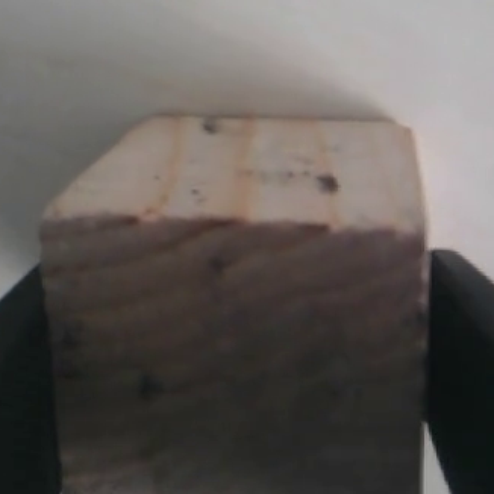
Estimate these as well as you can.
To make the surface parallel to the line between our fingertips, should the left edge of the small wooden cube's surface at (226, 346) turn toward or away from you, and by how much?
Turn it 6 deg toward me.
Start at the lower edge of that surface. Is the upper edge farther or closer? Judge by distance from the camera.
Closer.
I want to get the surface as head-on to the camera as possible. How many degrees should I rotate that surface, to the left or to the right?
Turn it 7 deg to the right.
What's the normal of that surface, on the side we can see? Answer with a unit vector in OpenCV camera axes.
x=-0.09, y=0.37, z=-0.93
